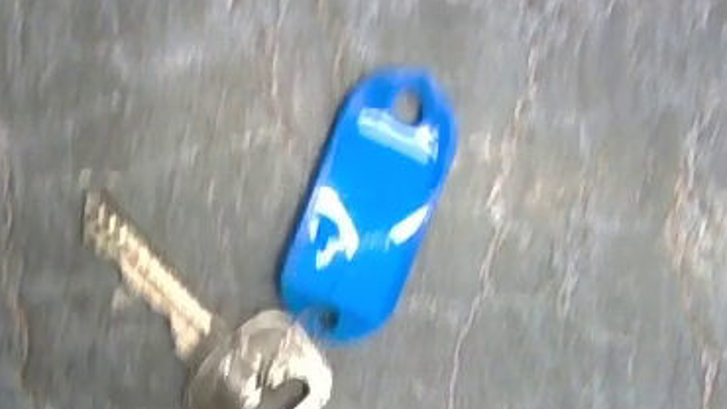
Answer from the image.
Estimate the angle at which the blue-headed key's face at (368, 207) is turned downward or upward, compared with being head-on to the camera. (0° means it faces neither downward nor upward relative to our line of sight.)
2 degrees upward
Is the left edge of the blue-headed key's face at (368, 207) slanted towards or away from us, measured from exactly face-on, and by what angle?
20 degrees towards us
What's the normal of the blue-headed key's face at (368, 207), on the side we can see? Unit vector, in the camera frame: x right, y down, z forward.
x=0.34, y=-0.04, z=-0.94
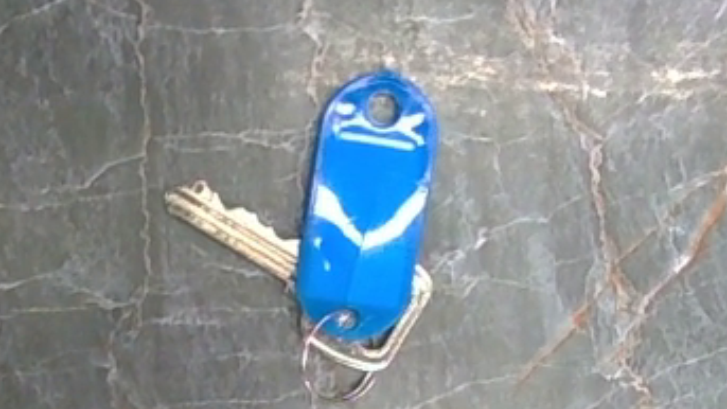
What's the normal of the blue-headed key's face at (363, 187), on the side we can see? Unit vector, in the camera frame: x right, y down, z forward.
x=0.17, y=-0.15, z=-0.97
